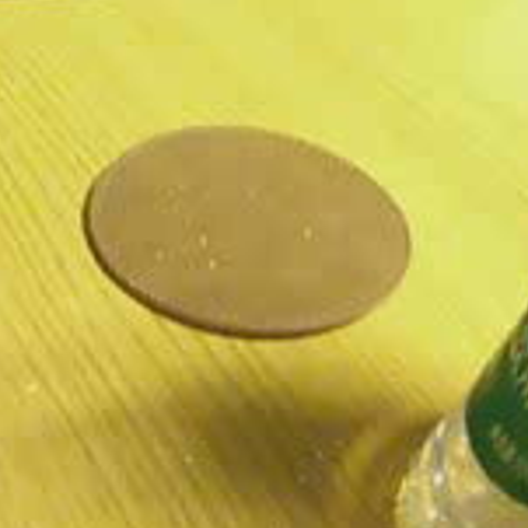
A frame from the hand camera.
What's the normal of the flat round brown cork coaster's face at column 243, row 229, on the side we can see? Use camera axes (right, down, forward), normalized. [0.26, -0.71, -0.65]
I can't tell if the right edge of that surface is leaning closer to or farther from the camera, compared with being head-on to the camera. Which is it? farther from the camera
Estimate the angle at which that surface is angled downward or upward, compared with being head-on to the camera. upward by 49°
